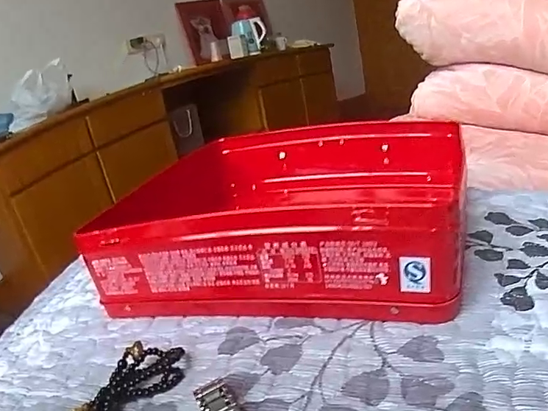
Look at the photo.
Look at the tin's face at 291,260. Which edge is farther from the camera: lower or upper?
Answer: lower
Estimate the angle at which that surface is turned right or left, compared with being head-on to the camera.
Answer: left by 21°
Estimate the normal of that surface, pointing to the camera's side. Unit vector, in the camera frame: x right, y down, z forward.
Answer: [-0.35, 0.36, -0.86]
